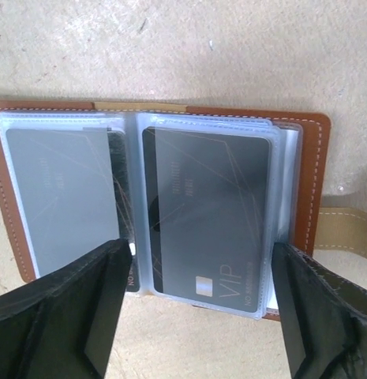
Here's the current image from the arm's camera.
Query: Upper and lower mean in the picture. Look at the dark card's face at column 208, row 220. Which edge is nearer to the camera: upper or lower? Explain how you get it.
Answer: Normal (right, down, forward): x=-0.33, y=0.38, z=-0.87
Result: Upper
